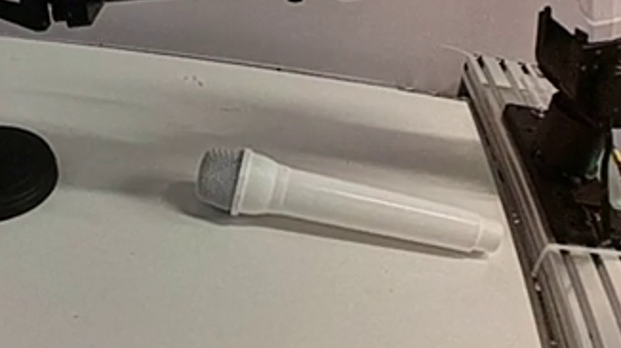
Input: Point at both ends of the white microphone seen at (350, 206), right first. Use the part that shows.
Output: (502, 239) and (198, 171)
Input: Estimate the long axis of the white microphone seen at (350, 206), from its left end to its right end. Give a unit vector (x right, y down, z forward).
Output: (0.97, 0.22, 0.12)
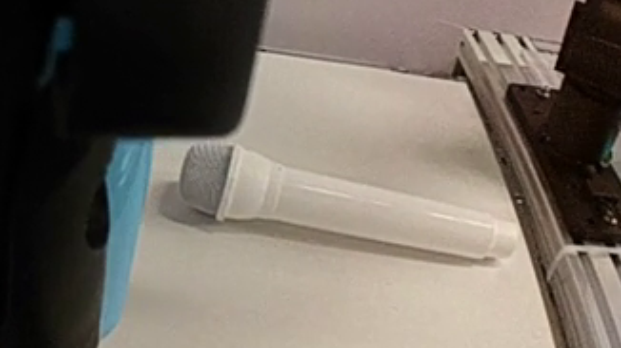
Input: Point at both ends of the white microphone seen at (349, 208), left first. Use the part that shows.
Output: (182, 170) and (518, 241)
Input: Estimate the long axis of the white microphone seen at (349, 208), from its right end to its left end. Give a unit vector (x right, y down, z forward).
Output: (-0.96, -0.22, -0.18)
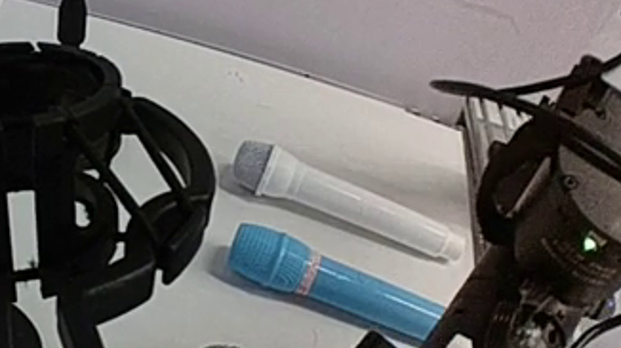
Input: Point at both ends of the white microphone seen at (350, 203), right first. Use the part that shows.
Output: (463, 252) and (235, 156)
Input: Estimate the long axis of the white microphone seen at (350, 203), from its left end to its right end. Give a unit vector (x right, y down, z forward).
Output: (0.92, 0.37, 0.12)
